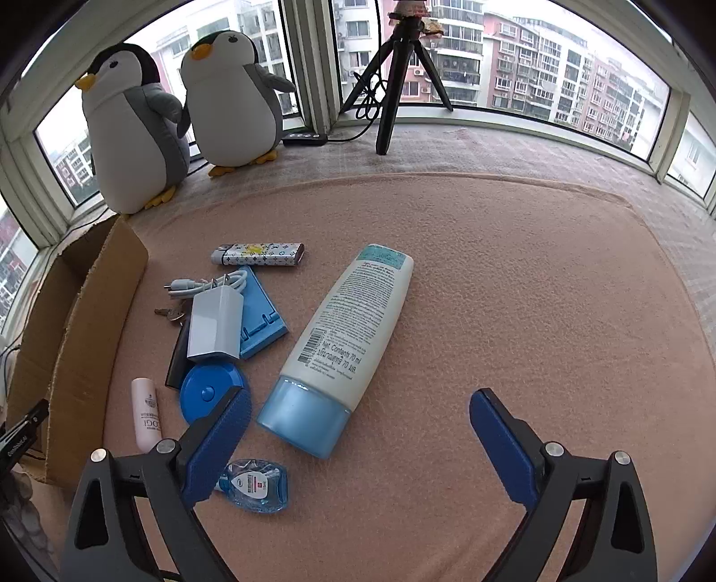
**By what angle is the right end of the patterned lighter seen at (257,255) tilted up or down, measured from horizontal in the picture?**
up by 1°

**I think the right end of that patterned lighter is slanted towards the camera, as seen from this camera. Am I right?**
yes

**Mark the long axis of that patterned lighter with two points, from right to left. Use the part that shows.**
(304,254) and (210,256)

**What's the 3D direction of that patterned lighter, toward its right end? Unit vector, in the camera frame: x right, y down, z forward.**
x=0.99, y=0.04, z=-0.12

